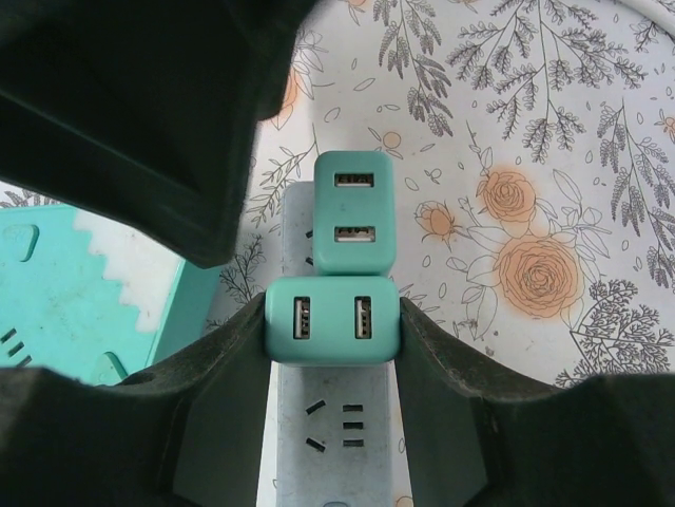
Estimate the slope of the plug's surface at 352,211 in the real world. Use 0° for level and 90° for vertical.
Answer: 2 degrees
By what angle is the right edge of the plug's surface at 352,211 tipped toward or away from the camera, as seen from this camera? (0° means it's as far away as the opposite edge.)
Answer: 3 degrees away
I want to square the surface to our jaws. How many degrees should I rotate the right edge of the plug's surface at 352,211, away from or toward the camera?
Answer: turn it 2 degrees toward the camera
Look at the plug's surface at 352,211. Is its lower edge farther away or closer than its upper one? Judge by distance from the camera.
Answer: closer
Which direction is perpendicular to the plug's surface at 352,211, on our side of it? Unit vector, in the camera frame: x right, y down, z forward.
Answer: x=0.02, y=-0.24, z=-0.97
